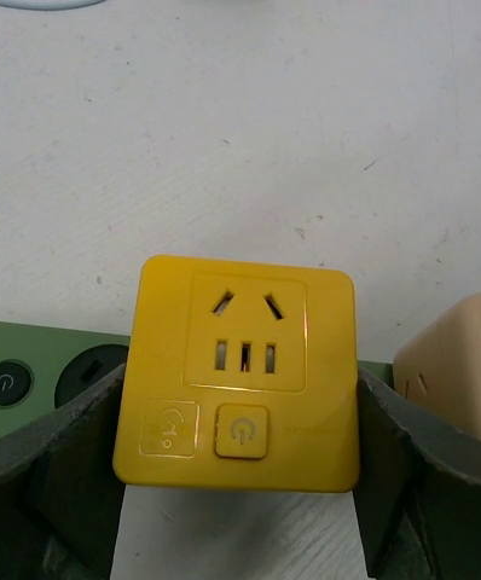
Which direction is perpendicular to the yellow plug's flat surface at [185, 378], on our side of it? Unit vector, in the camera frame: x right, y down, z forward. x=0.09, y=-0.42, z=-0.90
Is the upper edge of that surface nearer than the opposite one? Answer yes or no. no
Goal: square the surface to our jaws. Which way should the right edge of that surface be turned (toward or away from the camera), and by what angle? turn it 8 degrees toward the camera
